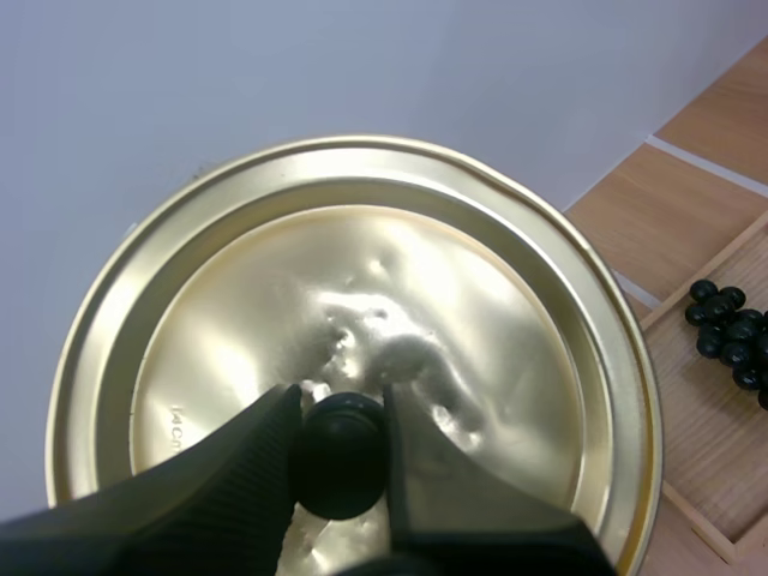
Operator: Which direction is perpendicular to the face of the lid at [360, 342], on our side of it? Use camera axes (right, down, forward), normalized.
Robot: [-0.05, -0.11, -0.99]
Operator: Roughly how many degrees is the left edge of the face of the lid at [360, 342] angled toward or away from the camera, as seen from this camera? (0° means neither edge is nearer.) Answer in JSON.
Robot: {"direction": "away", "degrees": 6}
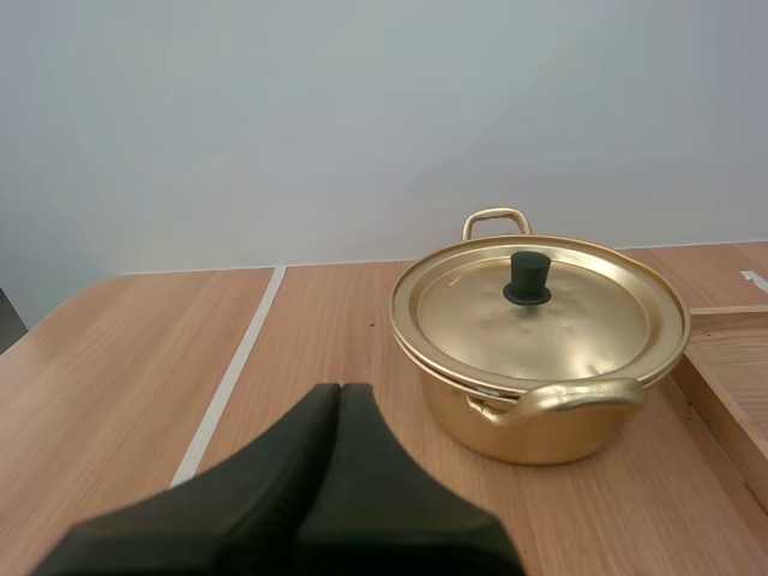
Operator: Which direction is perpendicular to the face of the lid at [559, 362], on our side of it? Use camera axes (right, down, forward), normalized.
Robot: [-0.10, -0.85, -0.51]
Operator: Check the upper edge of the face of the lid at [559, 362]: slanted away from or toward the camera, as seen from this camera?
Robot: Away.
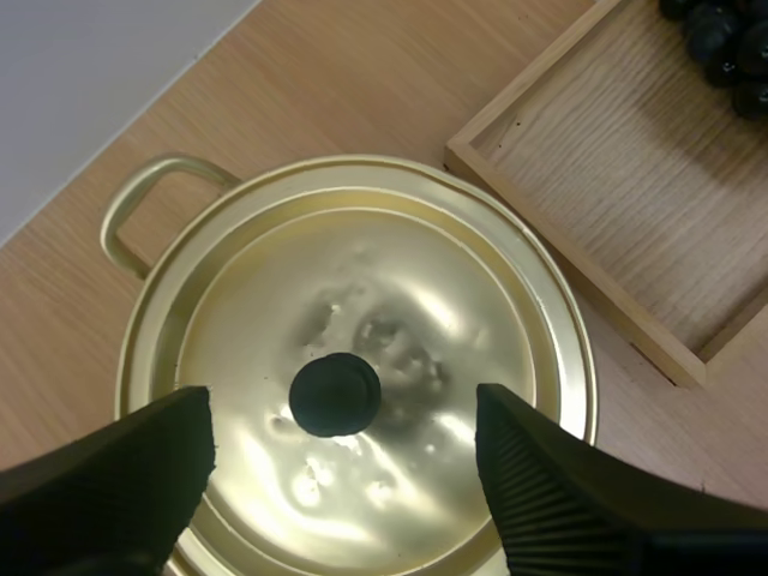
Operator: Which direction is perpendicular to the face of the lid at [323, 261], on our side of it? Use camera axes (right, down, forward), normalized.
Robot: [-0.15, -0.15, -0.98]
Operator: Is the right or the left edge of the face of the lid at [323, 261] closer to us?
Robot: Right.
